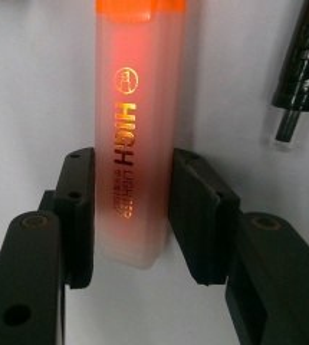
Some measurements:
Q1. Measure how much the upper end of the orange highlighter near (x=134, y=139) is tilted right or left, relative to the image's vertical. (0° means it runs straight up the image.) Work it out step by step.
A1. Ends: upper (x=137, y=0); lower (x=130, y=267)
Result: 2 degrees right.

